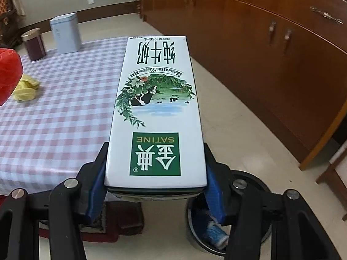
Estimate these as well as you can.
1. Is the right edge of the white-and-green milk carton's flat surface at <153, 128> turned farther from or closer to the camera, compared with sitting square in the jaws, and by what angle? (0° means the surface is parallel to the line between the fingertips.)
closer by 2°
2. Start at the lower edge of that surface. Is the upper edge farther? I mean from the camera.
yes
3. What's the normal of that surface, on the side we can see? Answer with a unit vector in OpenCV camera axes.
[0.05, -0.48, -0.88]
